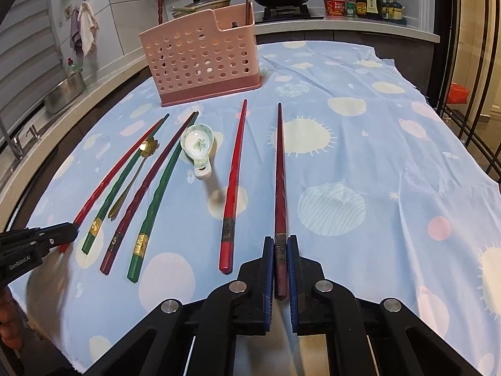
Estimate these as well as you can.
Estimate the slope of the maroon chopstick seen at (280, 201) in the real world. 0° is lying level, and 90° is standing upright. 4 degrees
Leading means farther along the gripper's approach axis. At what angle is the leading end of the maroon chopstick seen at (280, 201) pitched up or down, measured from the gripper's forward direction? 30 degrees up
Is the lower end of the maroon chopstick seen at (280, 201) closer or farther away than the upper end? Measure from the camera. Closer
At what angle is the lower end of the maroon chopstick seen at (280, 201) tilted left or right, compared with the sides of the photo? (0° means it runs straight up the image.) 1 degree right
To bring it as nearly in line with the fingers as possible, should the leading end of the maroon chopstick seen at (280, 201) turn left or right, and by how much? Turn it 1 degree right
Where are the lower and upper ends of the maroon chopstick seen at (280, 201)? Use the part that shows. (282, 300) and (279, 103)
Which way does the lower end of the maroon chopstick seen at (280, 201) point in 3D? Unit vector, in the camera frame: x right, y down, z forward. [-0.09, 0.69, -0.71]
